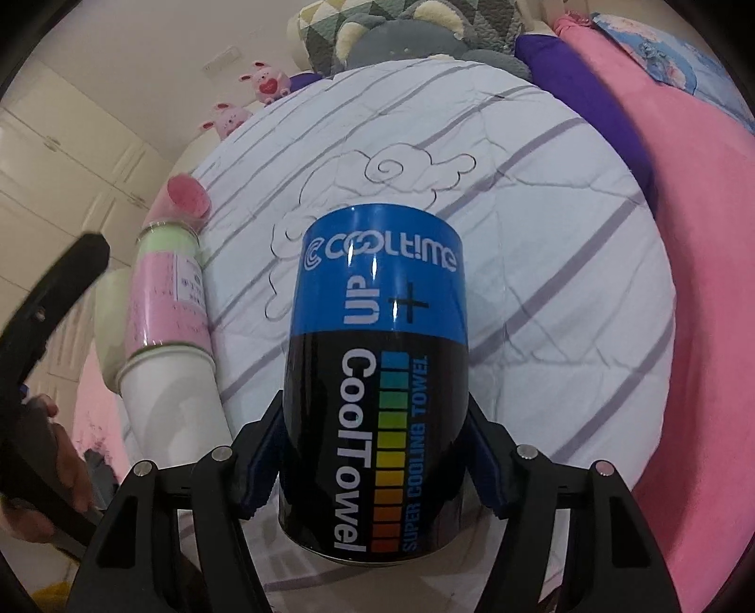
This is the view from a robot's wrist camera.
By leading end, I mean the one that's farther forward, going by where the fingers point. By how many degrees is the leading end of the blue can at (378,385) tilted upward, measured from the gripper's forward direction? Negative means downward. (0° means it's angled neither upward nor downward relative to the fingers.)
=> 60
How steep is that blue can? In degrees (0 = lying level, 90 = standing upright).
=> 2°.
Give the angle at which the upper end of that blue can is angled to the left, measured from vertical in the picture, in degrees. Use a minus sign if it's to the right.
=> -3
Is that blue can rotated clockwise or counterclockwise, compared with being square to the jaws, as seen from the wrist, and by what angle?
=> CW by 3°.
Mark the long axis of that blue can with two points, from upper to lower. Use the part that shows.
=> (385,203) and (369,564)
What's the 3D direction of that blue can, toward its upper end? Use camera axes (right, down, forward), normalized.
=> (0.04, -0.95, 0.31)
